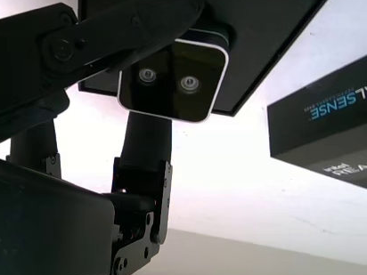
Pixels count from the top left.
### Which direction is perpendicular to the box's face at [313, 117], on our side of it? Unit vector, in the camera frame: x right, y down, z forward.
x=-0.84, y=-0.19, z=-0.51

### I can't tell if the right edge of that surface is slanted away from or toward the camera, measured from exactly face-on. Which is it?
Toward the camera.

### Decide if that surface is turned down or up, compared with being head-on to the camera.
Up.

